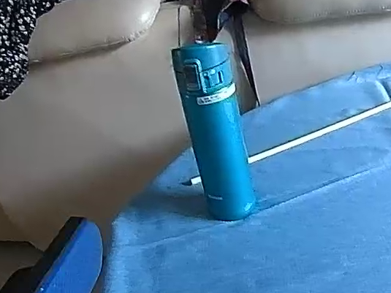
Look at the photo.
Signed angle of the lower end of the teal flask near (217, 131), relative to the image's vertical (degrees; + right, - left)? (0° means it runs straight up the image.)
12
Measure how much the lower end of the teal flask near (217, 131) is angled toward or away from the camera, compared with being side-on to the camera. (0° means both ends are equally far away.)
away by 30°
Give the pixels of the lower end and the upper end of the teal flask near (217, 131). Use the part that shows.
(238, 220) and (199, 41)
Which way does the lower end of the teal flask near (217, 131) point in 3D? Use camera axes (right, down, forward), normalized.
[0.21, 0.84, 0.50]
